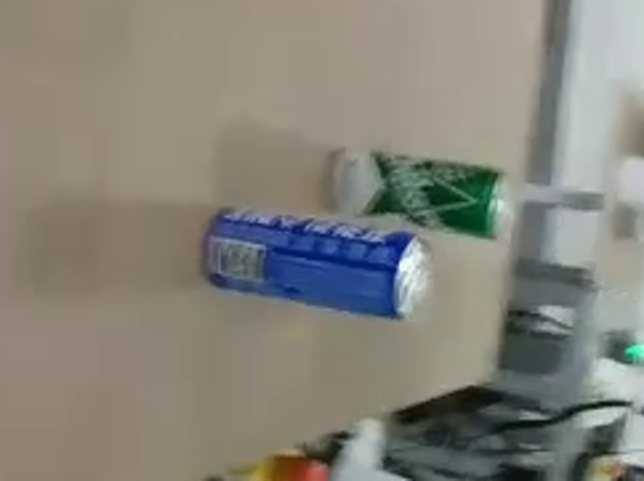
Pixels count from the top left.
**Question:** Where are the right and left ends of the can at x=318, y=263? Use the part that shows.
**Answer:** x=428, y=285 and x=207, y=242

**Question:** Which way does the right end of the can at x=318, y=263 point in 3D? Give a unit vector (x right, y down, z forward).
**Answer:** [0.89, 0.16, -0.43]

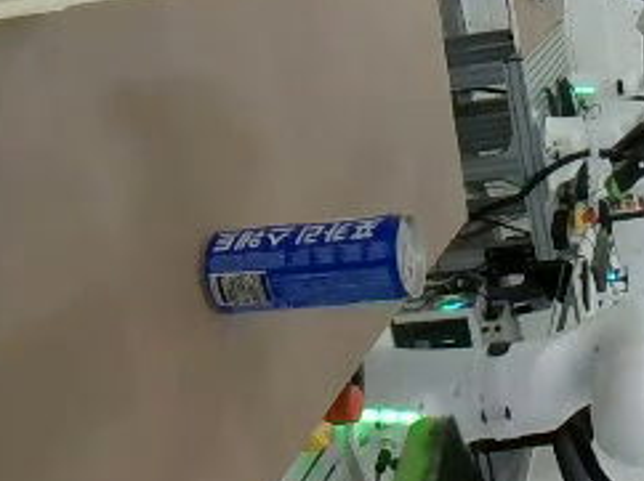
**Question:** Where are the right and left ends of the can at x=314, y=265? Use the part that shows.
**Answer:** x=424, y=255 and x=205, y=274

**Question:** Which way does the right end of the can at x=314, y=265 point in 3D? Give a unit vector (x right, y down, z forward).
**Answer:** [0.92, -0.09, -0.37]

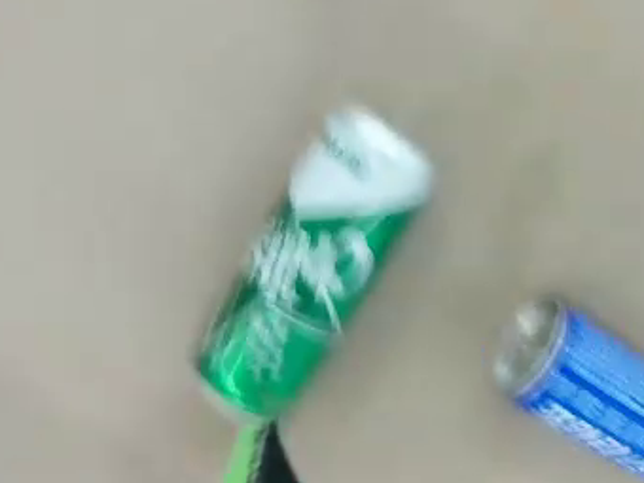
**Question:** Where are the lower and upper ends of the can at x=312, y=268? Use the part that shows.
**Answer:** x=231, y=409 and x=395, y=128

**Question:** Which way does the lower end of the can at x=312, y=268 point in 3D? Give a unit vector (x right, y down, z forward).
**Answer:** [-0.50, 0.84, 0.20]

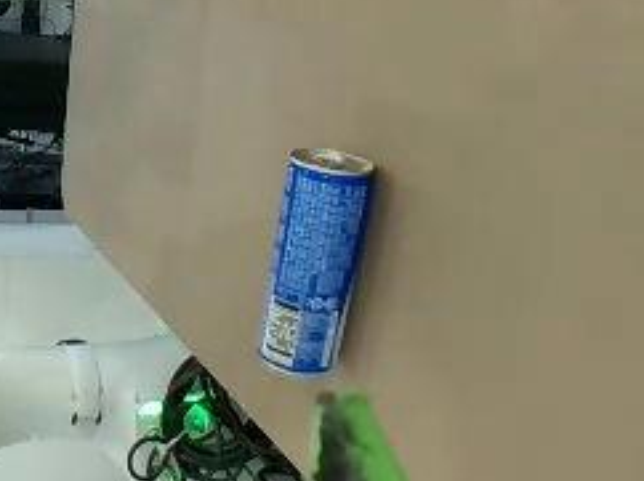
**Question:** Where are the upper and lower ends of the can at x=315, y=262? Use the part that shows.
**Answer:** x=331, y=150 and x=296, y=375

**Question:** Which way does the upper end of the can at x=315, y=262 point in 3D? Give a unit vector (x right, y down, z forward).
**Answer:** [0.14, -0.94, -0.31]

